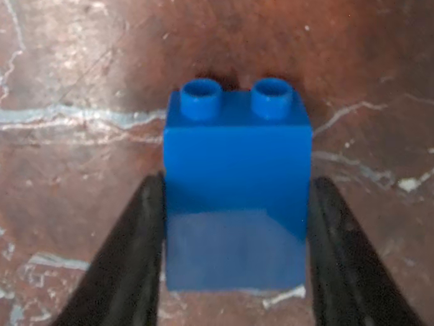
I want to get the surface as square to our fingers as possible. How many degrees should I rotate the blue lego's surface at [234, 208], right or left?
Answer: turn it left by 2°
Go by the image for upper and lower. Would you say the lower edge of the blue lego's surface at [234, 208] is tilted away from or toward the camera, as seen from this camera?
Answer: away from the camera
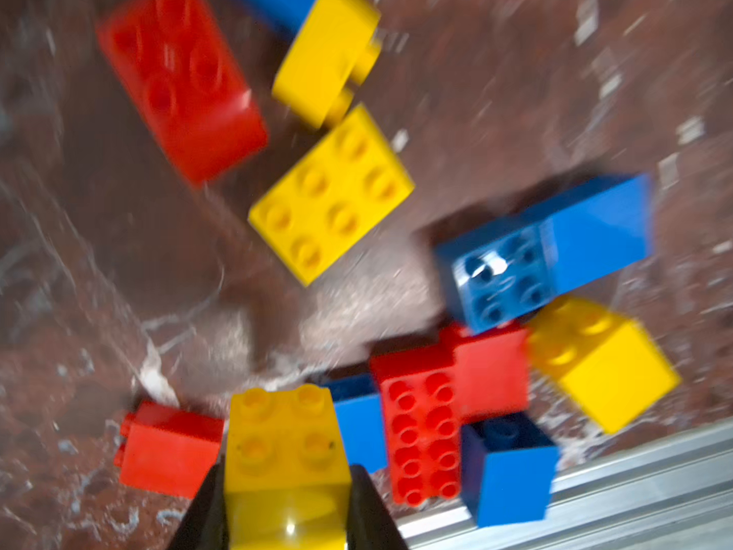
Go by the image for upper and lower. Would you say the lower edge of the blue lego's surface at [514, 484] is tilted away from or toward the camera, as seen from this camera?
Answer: away from the camera
